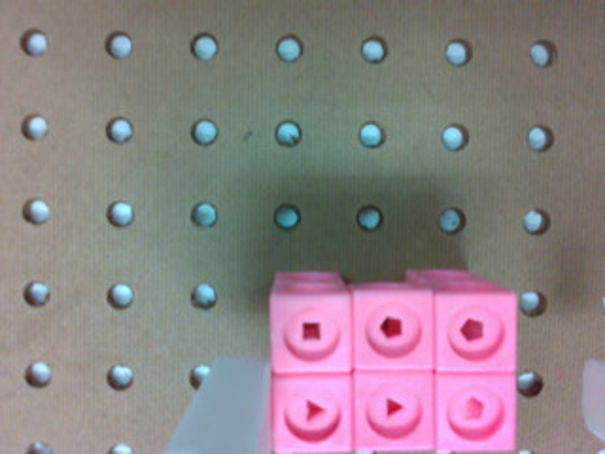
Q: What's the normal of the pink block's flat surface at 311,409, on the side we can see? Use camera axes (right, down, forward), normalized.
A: [-0.01, -0.03, -1.00]
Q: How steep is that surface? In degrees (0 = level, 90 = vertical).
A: 6°.
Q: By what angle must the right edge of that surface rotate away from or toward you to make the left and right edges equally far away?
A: 0°.
